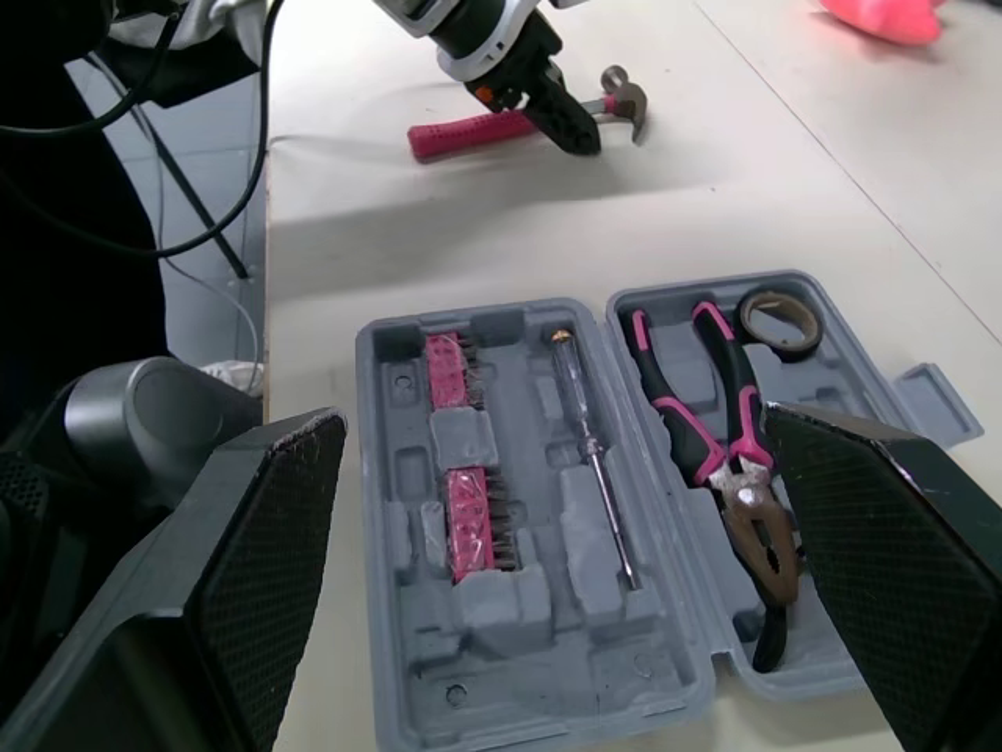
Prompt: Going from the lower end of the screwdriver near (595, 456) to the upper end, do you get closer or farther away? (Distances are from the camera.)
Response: Farther away

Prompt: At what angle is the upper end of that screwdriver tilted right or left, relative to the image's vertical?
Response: 16 degrees left

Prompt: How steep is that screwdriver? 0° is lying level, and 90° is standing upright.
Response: 4 degrees

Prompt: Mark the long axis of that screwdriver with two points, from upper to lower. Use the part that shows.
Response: (557, 330) and (634, 589)

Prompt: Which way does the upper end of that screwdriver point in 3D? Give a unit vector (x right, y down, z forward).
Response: [-0.16, -0.78, 0.61]

